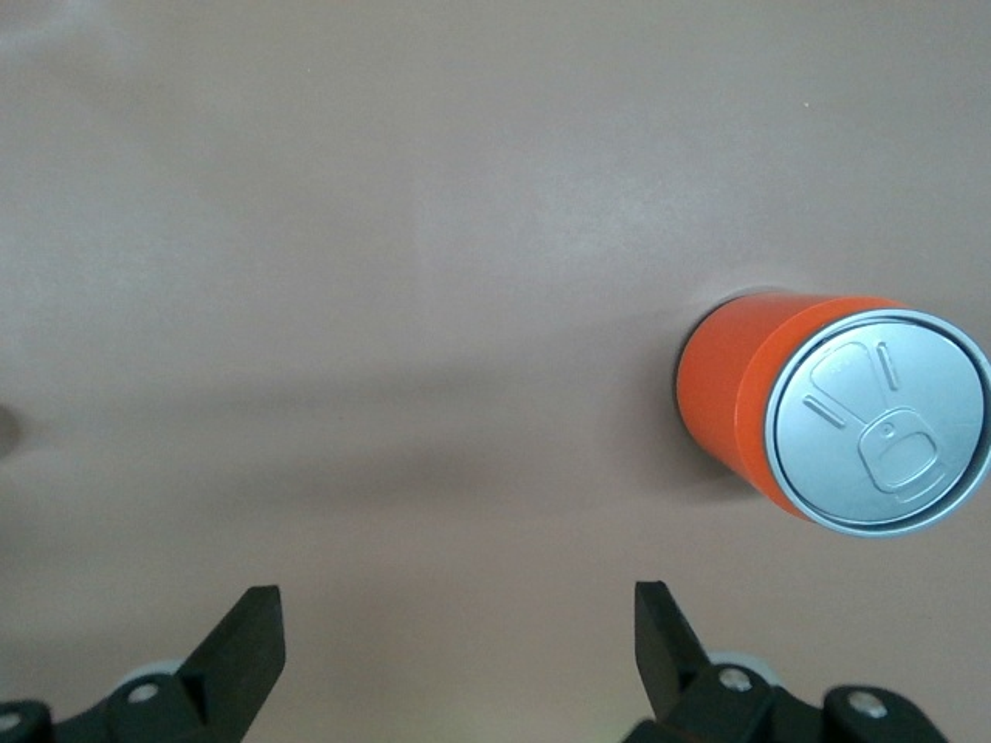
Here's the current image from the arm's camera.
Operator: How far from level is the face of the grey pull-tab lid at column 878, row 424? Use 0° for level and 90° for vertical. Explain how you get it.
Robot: Normal (right, down, forward): (-0.02, 0.17, -0.99)
Up: (-0.04, 0.16, -0.99)
Result: 1 degree
